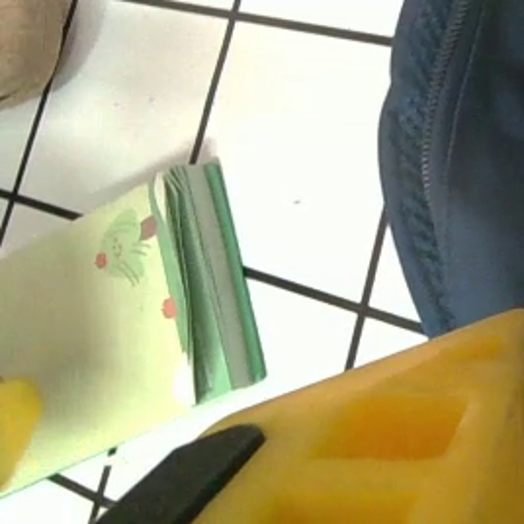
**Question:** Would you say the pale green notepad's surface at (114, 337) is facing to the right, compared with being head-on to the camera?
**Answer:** no

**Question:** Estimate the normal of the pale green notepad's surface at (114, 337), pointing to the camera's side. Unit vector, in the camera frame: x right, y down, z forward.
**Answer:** x=-0.72, y=0.06, z=-0.69

